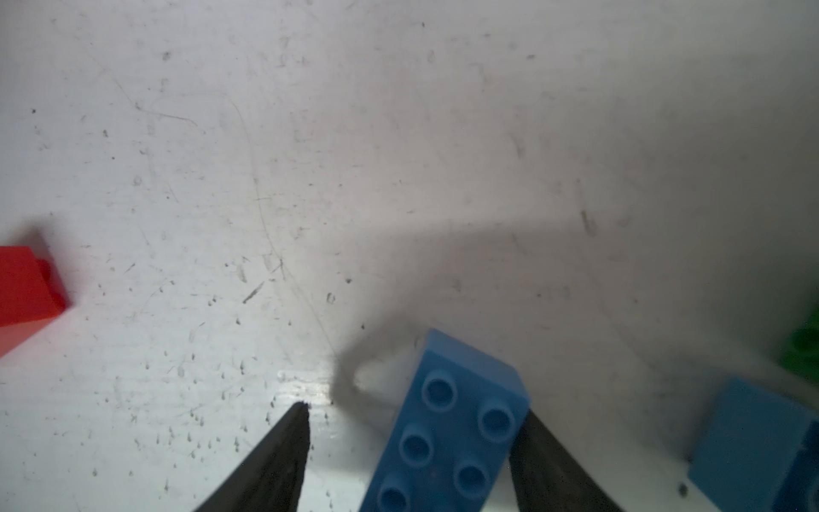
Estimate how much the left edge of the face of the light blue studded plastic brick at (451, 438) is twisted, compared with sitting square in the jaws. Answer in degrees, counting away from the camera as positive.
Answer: 10
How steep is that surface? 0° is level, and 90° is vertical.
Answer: 1°
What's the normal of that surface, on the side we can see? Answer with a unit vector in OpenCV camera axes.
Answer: x=-0.17, y=0.03, z=-0.99
